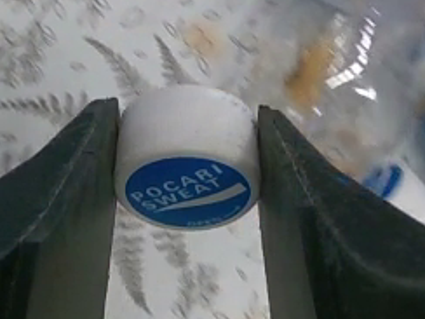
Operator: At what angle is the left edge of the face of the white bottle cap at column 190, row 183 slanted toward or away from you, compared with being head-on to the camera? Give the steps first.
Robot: Normal (right, down, forward): x=0.00, y=0.76, z=-0.65
Result: Away by 2 degrees.
